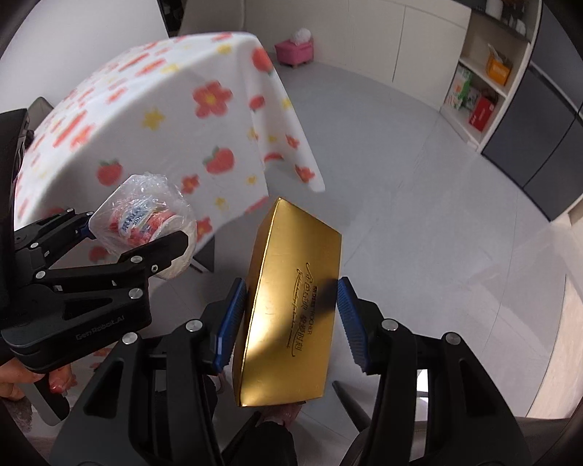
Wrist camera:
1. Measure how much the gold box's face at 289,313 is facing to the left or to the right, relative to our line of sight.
35° to the right.
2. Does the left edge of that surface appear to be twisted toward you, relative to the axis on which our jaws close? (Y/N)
Y
